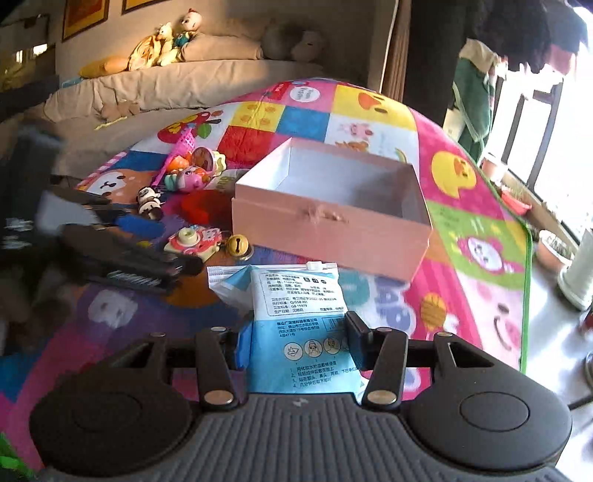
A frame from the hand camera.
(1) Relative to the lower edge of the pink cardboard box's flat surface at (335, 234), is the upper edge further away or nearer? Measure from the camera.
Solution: nearer
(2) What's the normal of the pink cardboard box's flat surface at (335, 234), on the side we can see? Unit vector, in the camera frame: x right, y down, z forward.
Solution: [-0.24, 0.54, -0.81]
